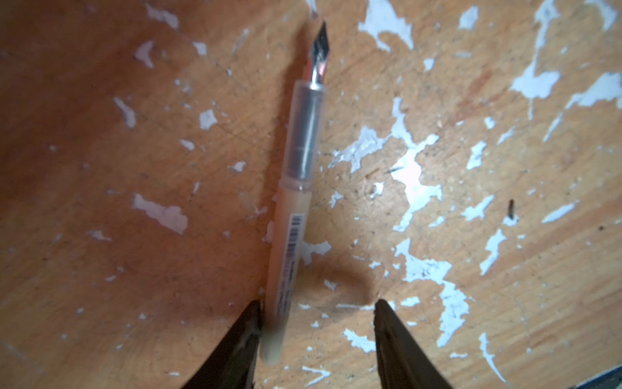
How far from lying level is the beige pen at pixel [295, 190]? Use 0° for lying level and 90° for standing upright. 2 degrees
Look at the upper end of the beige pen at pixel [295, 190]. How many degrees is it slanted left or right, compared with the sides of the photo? right by 9 degrees
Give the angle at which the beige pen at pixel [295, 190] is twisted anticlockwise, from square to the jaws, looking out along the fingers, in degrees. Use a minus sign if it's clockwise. -11
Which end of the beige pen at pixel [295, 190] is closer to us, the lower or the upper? upper
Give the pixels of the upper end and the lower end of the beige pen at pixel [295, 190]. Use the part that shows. [322, 23] and [266, 364]
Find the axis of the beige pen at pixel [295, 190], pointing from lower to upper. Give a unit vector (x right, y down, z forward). [0.18, -0.93, -0.32]
